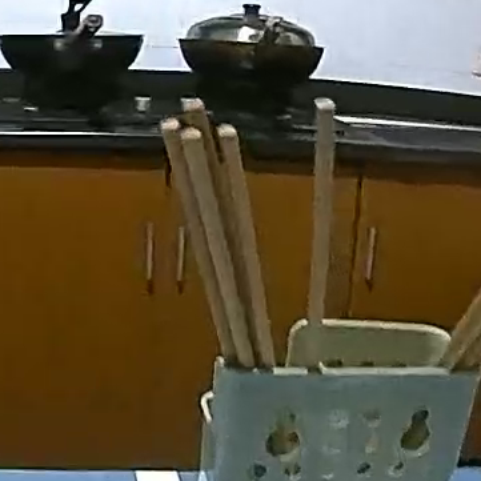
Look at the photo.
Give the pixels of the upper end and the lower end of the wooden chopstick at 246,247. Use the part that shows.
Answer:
224,125 and 265,369
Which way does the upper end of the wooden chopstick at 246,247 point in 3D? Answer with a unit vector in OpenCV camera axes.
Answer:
x=-0.14, y=-0.81, z=-0.57
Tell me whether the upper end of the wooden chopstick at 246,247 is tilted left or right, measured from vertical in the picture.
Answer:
Left
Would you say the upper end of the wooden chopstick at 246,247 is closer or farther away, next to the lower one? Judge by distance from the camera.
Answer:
Closer
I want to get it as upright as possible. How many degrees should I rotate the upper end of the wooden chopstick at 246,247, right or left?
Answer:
Turn it right by 13°
